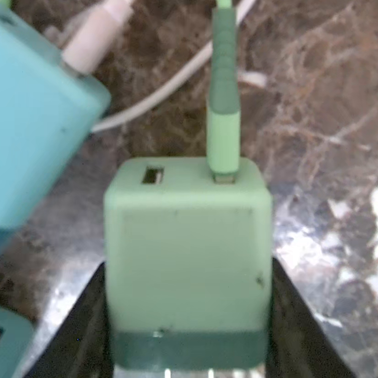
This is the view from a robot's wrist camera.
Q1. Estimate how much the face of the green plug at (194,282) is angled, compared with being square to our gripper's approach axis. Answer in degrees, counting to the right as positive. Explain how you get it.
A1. Normal (right, down, forward): x=0.00, y=0.36, z=-0.93
Fingers: x=-0.01, y=-0.67, z=0.74
Result: 0

